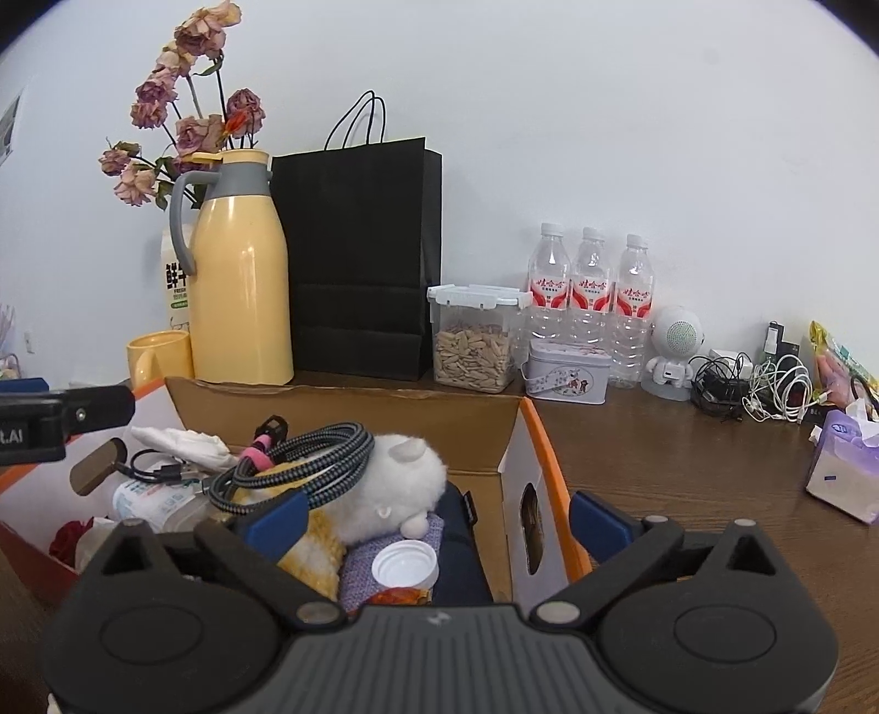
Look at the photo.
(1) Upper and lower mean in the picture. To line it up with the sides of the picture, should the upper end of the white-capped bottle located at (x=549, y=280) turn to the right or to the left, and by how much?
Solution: turn it left by 2 degrees
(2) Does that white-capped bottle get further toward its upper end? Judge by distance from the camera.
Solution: yes
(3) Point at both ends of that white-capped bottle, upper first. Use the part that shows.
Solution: (x=550, y=223) and (x=546, y=338)
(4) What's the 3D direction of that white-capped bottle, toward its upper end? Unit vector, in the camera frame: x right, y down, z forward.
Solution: [0.08, -0.99, 0.07]
